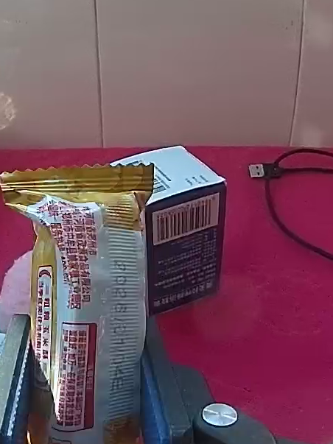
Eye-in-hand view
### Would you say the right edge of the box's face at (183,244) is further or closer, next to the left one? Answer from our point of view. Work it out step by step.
Normal (right, down, forward): x=0.45, y=0.51, z=-0.73
Result: Further.

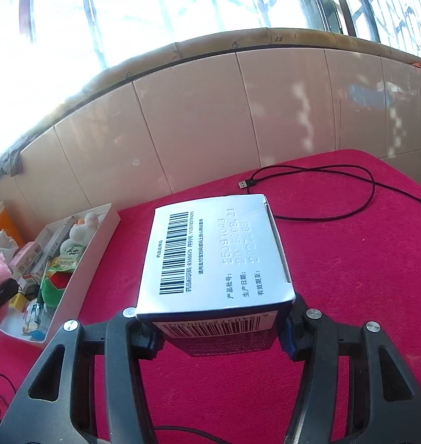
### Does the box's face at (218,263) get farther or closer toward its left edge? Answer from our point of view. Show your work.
Normal (right, down, forward): x=-0.17, y=-0.68, z=-0.71
Result: Farther.

